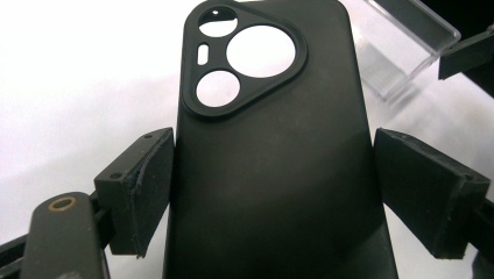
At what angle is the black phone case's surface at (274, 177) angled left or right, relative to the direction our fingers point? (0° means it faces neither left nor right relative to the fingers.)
1° left

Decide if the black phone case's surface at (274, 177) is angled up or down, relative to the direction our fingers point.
up

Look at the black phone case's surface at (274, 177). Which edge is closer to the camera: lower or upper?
lower

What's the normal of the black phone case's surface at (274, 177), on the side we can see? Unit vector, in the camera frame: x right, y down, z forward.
(-0.02, -0.34, -0.94)

